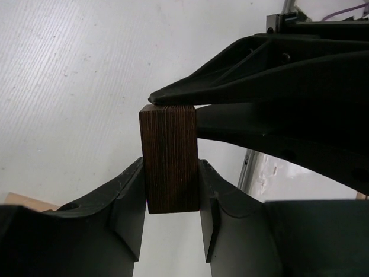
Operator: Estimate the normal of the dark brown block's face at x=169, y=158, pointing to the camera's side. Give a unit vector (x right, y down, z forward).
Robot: [0.04, 0.20, -0.98]
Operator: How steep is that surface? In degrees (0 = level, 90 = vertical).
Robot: 29°
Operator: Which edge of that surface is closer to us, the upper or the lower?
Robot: upper
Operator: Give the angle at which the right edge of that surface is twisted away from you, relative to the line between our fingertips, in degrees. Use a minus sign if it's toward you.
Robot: 2
